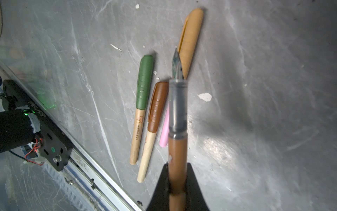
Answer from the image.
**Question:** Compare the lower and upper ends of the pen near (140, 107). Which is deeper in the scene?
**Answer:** lower

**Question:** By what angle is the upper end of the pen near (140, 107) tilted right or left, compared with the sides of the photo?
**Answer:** 8° right

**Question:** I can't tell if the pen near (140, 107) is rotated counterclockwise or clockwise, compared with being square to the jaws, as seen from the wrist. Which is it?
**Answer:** clockwise

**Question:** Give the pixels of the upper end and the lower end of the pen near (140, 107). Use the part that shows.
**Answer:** (148, 54) and (132, 164)

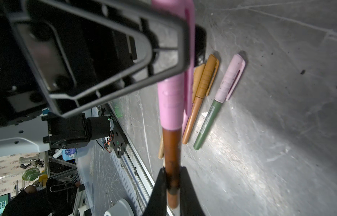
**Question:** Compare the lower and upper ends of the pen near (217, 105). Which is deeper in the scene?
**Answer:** lower

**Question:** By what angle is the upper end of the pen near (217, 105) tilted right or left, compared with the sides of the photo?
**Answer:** 27° right

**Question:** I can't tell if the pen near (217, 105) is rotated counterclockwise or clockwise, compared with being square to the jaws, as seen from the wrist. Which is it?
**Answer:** clockwise

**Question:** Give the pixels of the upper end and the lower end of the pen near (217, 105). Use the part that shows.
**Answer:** (242, 55) and (194, 149)

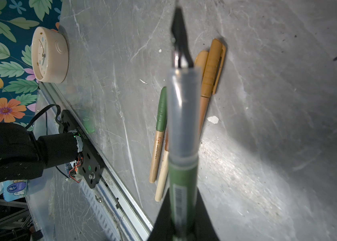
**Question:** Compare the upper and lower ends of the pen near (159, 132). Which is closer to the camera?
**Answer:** upper

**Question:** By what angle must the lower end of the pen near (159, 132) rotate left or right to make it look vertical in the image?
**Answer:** turn it 7° right

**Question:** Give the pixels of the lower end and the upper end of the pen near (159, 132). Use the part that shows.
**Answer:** (152, 183) and (165, 87)

